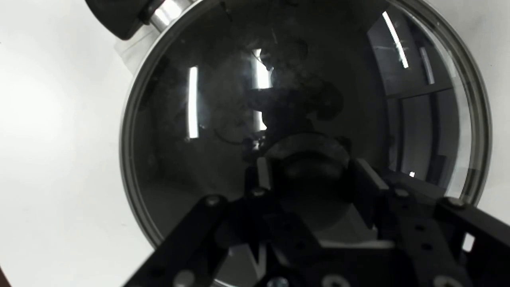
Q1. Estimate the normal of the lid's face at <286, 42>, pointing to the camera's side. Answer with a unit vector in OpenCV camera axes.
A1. [-0.05, 0.24, -0.97]

